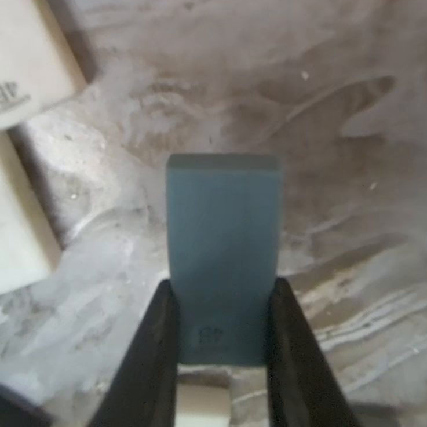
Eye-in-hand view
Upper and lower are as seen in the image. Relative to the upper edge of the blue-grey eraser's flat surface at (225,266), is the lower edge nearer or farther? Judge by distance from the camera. Farther
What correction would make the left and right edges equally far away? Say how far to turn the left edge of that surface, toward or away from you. Turn it toward me by 1°
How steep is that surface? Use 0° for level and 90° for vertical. 5°
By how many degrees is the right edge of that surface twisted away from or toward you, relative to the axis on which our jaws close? 0°
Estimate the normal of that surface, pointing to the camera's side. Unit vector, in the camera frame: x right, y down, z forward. x=-0.04, y=0.49, z=-0.87
